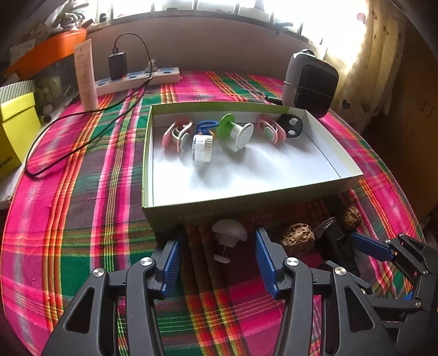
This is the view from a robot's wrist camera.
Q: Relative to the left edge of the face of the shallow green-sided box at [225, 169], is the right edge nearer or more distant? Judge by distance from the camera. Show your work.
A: Normal (right, down, forward): [0.13, -0.64, -0.76]
Result: more distant
